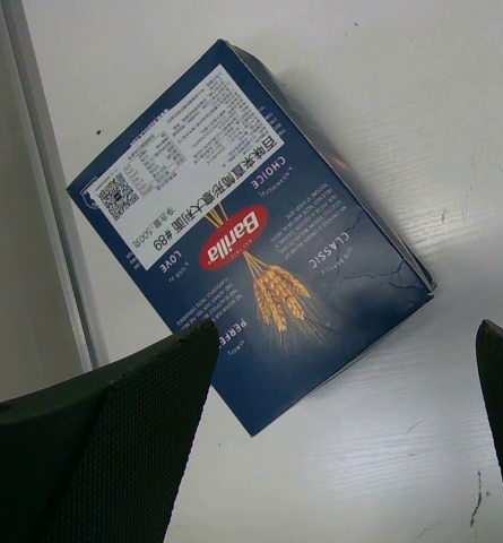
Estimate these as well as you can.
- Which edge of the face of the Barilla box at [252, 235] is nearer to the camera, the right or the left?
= right
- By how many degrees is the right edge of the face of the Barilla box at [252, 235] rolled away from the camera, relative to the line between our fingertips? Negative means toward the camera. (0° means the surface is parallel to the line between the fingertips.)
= -9
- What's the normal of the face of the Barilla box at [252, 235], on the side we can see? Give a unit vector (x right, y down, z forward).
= [-0.40, 0.01, -0.92]
